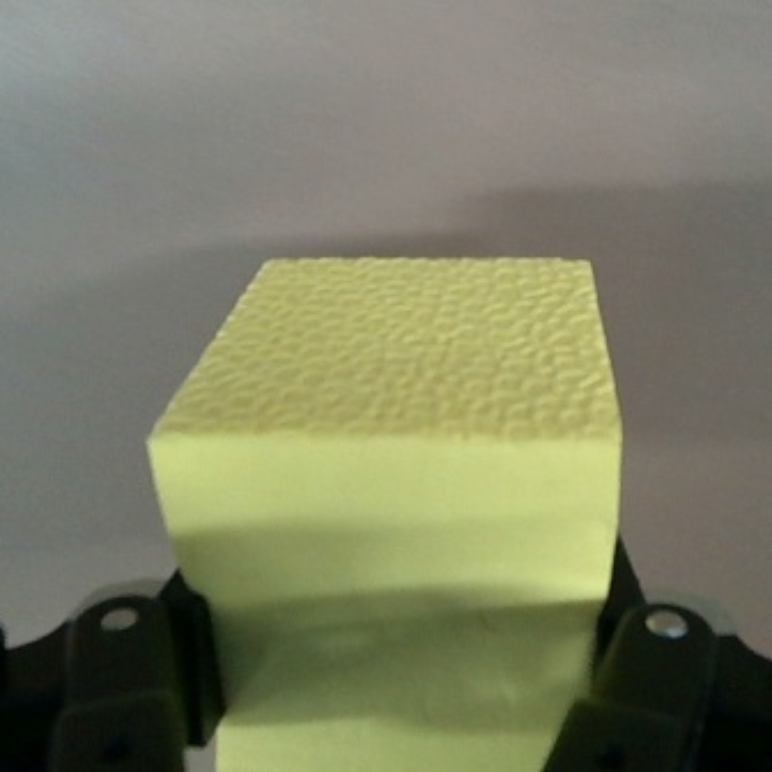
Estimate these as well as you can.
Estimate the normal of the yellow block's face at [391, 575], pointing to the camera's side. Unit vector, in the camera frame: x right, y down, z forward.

x=-0.08, y=0.48, z=-0.87

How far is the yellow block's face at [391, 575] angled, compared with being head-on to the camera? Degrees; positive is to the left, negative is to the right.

5

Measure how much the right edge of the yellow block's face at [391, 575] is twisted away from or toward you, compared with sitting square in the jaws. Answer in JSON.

{"direction": "none", "degrees": 0}

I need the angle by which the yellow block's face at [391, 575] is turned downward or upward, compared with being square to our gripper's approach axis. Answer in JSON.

{"direction": "down", "degrees": 14}

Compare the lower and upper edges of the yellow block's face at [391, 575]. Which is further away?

Lower.

